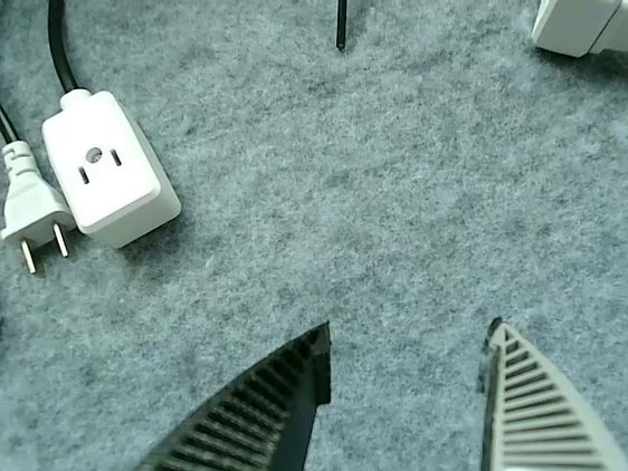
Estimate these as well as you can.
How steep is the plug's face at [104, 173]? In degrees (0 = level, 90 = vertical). 4°
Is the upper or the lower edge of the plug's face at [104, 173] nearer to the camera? lower
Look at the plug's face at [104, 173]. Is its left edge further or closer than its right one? further
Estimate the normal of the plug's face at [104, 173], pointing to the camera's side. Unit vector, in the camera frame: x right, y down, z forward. (-0.17, -0.35, -0.92)
